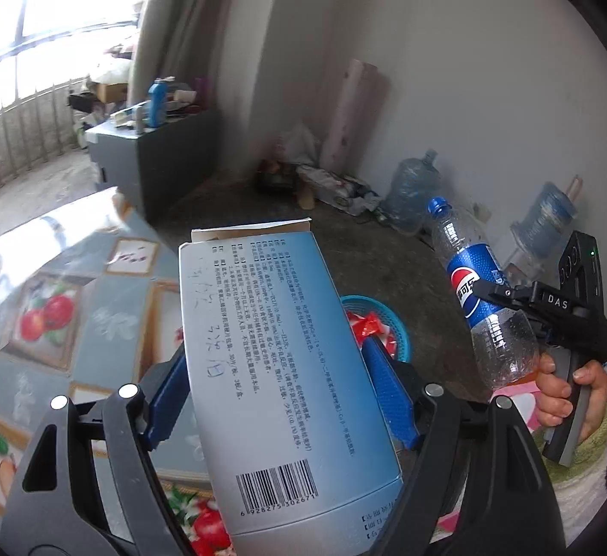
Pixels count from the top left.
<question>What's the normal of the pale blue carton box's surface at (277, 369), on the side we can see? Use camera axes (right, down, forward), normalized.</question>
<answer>(0.17, -0.59, -0.79)</answer>
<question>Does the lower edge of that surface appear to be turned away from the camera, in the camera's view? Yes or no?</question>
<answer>no</answer>
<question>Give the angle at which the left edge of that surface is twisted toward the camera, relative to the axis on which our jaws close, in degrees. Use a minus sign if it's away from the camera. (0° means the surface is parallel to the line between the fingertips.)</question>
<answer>6</answer>
